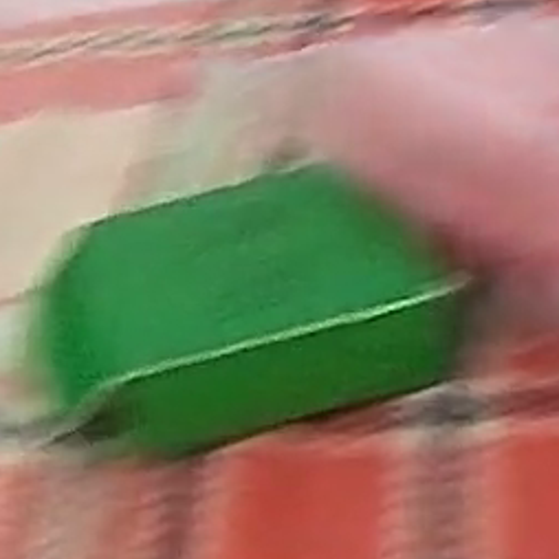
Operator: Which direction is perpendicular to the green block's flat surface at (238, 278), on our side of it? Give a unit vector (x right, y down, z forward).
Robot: (-0.18, -0.80, -0.57)
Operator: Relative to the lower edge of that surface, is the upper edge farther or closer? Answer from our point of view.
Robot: farther
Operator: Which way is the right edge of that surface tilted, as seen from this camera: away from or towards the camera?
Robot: towards the camera
